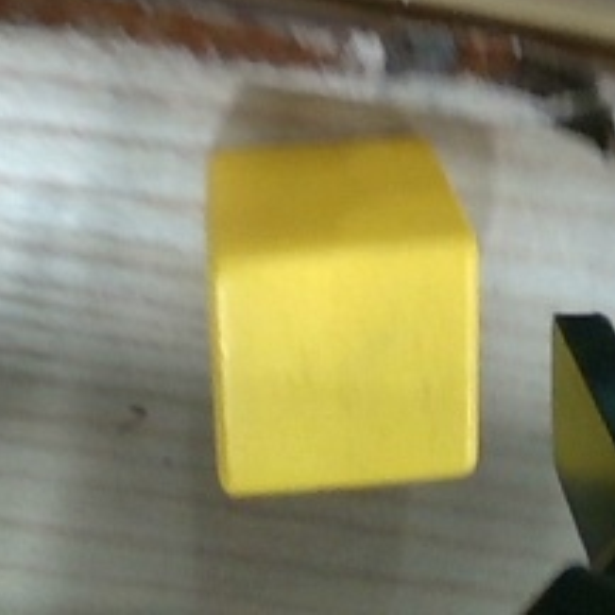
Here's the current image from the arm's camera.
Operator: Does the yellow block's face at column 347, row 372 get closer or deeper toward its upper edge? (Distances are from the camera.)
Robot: Closer.
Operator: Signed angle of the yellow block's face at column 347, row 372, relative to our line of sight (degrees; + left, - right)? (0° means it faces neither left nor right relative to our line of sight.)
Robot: -7
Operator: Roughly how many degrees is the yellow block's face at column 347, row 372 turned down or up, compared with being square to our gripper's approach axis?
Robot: Down by 4°.
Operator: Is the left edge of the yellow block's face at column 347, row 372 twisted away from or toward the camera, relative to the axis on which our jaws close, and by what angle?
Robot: Toward by 3°.
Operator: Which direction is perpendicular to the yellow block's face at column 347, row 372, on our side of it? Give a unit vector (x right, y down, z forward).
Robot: [0.07, 0.49, -0.87]
